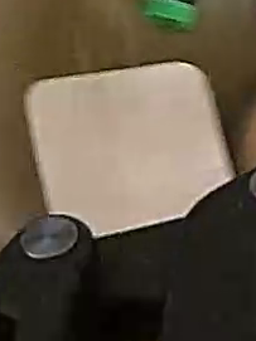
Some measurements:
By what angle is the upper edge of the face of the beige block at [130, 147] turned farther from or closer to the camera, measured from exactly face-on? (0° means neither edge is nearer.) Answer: 8 degrees farther
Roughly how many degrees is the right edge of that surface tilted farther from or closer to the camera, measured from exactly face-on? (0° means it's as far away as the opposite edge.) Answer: 3 degrees farther
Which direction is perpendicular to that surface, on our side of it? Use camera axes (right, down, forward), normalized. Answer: x=0.04, y=-0.11, z=-0.99
